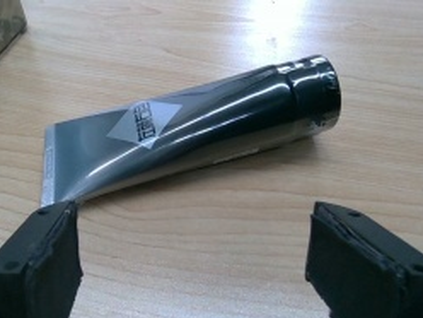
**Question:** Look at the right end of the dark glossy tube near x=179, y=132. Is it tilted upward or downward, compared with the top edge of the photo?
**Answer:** Up

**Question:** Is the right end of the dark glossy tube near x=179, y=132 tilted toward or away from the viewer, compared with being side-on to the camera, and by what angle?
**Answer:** Away by 1°

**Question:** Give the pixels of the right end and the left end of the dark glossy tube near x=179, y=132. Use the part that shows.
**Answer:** x=338, y=87 and x=33, y=175

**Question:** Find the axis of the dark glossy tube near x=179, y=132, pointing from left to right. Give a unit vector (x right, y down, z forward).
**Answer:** [0.96, -0.26, 0.08]

